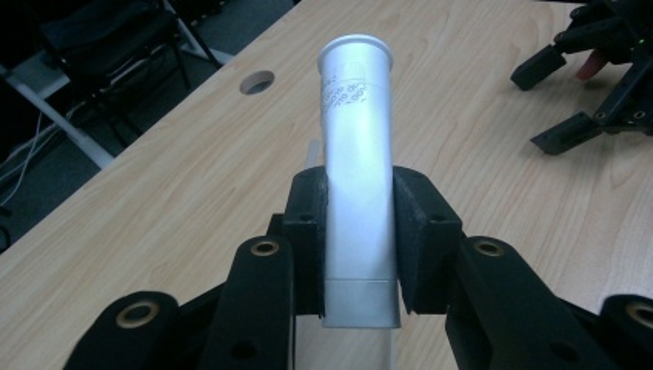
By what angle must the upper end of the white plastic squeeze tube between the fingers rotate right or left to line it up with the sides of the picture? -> turn it 2 deg right
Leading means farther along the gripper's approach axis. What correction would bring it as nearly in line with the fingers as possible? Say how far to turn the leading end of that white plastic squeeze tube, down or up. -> turn it 54 deg down
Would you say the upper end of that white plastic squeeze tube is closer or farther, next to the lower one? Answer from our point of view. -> farther
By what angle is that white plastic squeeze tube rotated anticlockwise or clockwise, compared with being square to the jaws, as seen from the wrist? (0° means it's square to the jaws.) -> 1 deg anticlockwise
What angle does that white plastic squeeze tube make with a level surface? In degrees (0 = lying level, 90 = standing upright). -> 18 deg
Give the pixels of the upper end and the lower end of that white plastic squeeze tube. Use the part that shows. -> (352, 34) and (365, 327)
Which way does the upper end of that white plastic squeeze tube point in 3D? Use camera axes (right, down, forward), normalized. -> [-0.01, -0.95, 0.31]
